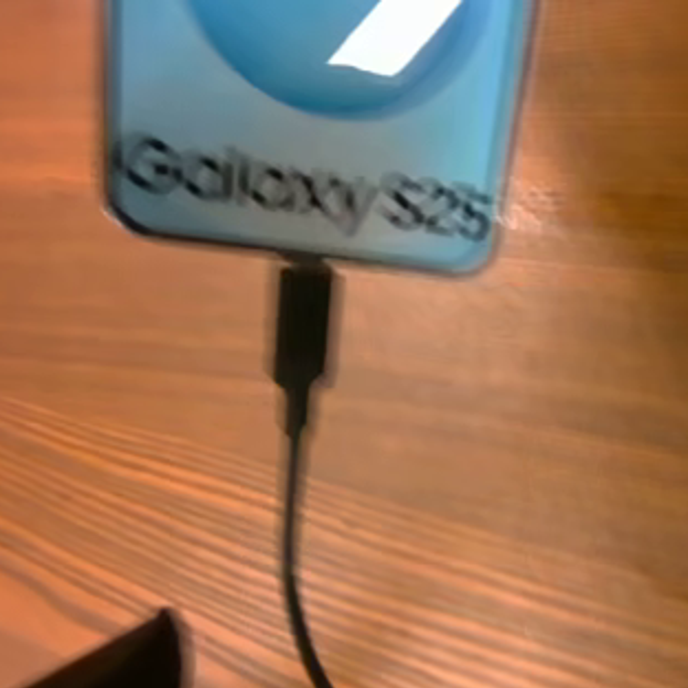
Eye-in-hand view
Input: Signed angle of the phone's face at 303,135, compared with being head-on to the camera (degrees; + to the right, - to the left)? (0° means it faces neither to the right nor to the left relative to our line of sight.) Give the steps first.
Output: Normal (right, down, forward): (0.07, 0.15, -0.99)
Result: 1
